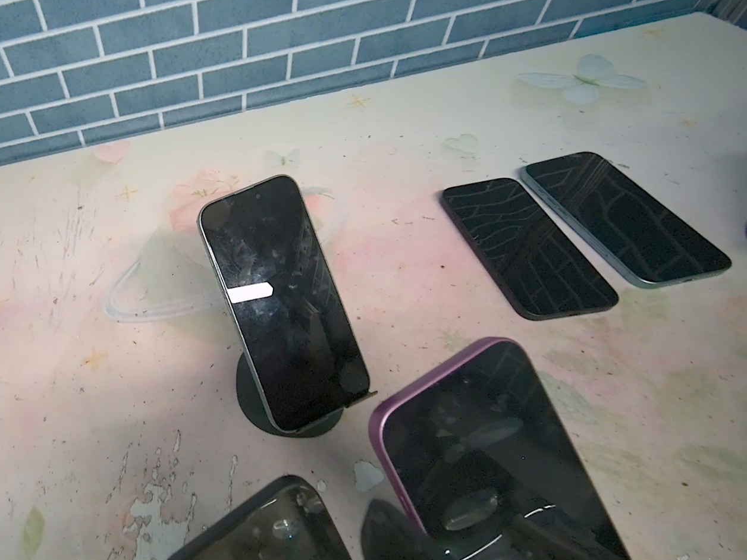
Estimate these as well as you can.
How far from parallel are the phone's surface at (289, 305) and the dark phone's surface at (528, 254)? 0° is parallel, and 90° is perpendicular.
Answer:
37 degrees.
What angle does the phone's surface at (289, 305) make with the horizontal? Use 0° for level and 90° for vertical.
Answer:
38 degrees.
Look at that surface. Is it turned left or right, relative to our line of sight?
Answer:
Right.
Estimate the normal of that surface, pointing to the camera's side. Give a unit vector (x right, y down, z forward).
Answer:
x=0.55, y=-0.07, z=-0.83
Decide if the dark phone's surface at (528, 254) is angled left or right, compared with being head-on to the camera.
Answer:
Right.
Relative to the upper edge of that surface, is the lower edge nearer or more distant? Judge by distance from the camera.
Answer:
Nearer.
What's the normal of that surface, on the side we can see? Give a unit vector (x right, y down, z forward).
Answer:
x=0.21, y=-0.60, z=-0.78
